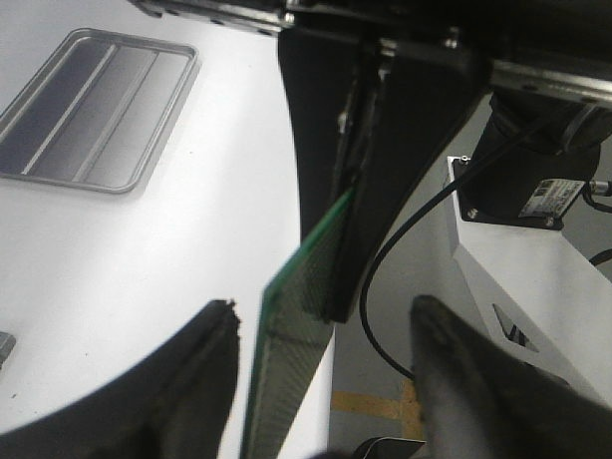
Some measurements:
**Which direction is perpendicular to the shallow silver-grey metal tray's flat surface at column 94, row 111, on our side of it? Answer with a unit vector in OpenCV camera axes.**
x=0.10, y=-0.62, z=-0.78

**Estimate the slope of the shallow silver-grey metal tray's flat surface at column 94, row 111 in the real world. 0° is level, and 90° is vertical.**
0 deg

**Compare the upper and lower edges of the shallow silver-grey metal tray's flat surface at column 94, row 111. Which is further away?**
the upper edge

